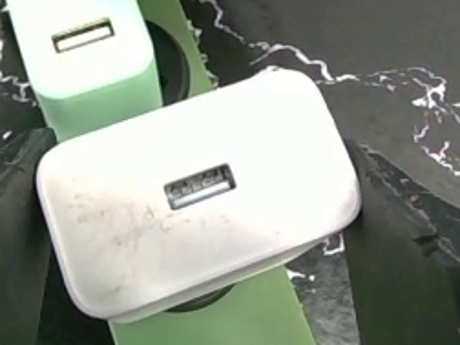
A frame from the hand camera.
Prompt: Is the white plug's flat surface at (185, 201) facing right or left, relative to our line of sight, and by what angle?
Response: right by 2 degrees

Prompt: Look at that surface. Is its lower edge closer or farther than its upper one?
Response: closer

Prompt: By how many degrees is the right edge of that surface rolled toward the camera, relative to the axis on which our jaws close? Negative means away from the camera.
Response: -4

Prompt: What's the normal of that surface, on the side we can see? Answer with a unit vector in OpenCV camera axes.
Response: [0.09, -0.20, -0.98]

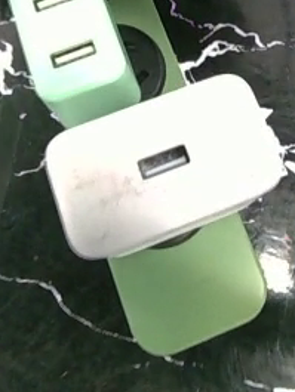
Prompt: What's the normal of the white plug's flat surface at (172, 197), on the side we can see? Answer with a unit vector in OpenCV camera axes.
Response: [-0.09, -0.01, -1.00]

